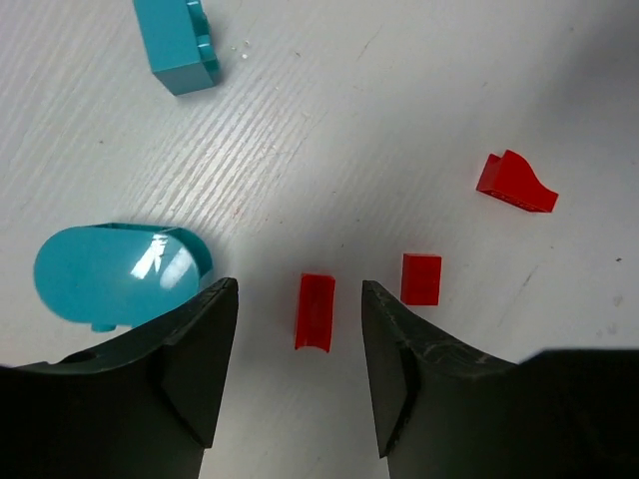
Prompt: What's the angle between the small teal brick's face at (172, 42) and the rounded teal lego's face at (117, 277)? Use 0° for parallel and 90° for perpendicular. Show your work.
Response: Normal (right, down, forward): (0.10, 0.12, -0.99)
Other normal: (0.11, 0.09, -0.99)
Result: 2 deg

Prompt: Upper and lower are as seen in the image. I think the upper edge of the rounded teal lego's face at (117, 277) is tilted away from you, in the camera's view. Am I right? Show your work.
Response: Normal (right, down, forward): (0.11, 0.09, -0.99)
Result: no

